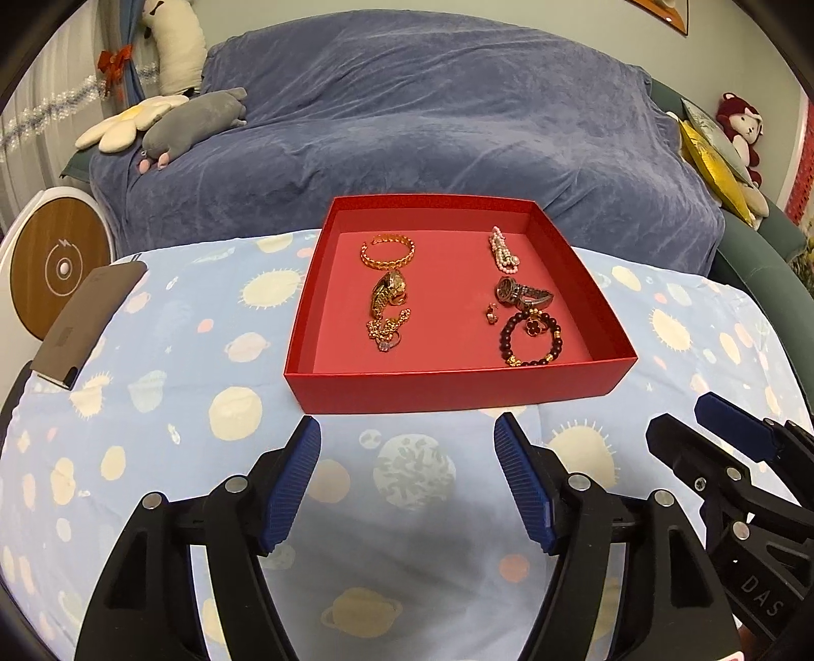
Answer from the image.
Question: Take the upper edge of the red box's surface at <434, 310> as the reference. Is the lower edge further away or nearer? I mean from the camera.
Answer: nearer

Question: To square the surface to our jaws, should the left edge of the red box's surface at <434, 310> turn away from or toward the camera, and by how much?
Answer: 0 deg

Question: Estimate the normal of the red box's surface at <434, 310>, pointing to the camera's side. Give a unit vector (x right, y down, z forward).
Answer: [0.01, -0.66, -0.75]

